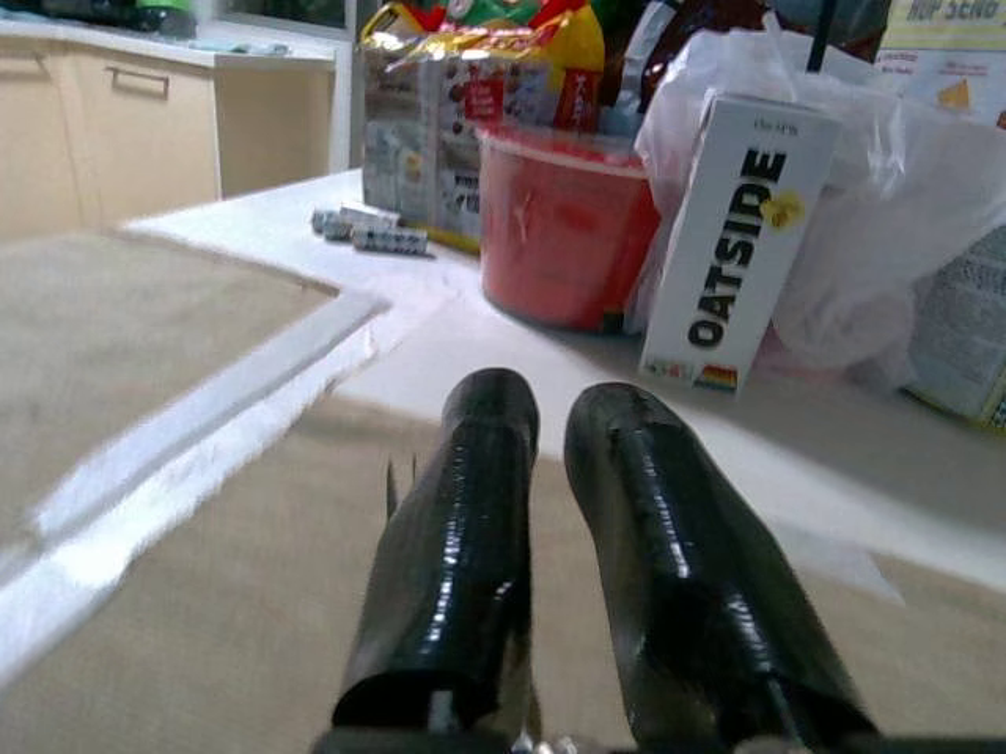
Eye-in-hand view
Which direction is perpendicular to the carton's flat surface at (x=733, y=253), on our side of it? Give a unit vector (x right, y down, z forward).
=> x=-0.23, y=0.48, z=-0.85
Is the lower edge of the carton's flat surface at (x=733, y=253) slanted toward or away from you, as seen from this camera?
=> away from me
